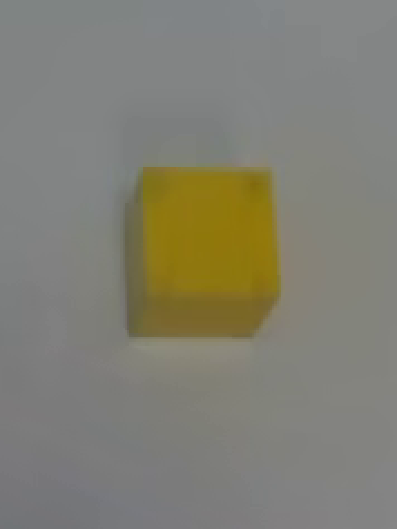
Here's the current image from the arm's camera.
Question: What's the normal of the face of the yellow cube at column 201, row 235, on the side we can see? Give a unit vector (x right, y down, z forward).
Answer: x=0.16, y=-0.41, z=-0.90

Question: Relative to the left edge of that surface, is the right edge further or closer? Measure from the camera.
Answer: further

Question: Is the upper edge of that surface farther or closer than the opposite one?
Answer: farther

